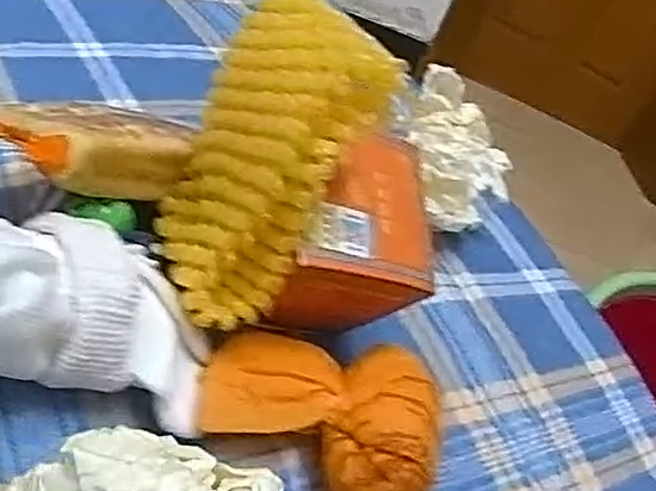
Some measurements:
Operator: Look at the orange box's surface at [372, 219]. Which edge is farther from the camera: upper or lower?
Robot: the upper edge
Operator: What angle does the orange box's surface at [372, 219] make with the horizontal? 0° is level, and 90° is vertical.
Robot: 26°
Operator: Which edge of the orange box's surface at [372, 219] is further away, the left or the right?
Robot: the right edge
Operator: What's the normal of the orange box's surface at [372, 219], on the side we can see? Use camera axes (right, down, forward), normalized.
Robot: (0.57, -0.32, -0.75)
